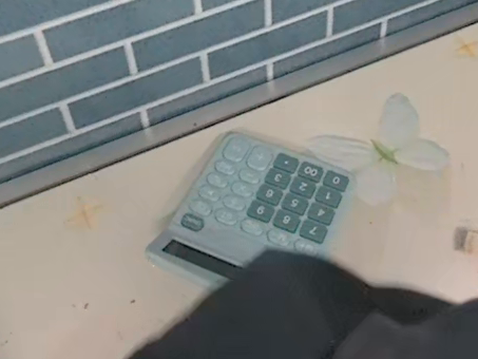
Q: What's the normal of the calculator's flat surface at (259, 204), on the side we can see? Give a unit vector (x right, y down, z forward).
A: (-0.03, -0.63, -0.77)
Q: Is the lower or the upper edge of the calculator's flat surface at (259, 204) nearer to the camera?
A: The lower edge
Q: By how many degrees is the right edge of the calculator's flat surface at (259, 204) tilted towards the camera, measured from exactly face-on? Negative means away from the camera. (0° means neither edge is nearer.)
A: 1
